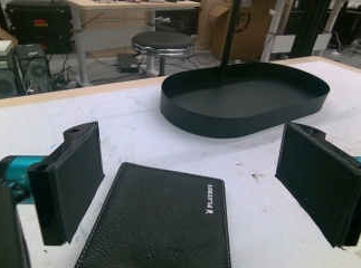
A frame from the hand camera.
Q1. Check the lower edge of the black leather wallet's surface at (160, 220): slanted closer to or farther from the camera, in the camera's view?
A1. closer

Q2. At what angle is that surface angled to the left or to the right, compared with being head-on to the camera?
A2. right by 5°

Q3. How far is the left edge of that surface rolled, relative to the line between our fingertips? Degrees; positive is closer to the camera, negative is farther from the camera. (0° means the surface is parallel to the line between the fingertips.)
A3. 5

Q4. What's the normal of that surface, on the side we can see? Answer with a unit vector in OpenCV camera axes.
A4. (0.11, -0.82, -0.55)

